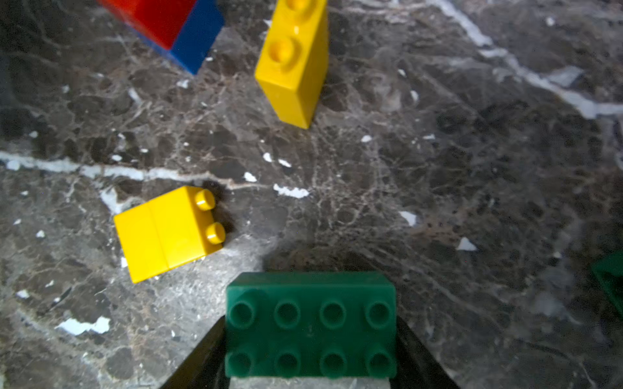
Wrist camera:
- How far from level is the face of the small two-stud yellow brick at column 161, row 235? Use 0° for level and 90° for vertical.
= 1°.
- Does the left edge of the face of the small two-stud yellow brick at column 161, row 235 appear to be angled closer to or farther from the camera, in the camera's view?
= Farther.
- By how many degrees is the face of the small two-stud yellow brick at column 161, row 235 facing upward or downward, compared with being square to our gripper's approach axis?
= 27° up.
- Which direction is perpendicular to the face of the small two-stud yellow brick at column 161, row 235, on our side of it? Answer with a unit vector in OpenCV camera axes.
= (-0.10, -0.04, -0.99)
